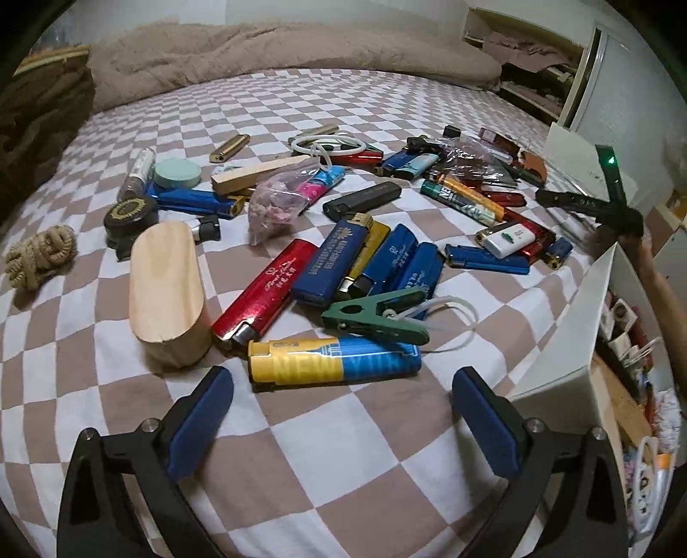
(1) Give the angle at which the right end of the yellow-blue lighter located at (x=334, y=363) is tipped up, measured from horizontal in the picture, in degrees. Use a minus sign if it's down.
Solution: 2
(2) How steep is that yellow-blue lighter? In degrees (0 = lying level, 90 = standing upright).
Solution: 2 deg
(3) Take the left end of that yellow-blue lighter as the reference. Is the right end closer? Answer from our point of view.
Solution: No
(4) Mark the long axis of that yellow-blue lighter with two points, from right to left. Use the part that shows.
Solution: (x=421, y=358) and (x=247, y=362)
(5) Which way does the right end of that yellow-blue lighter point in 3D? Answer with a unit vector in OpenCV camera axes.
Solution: (0.98, 0.03, 0.20)
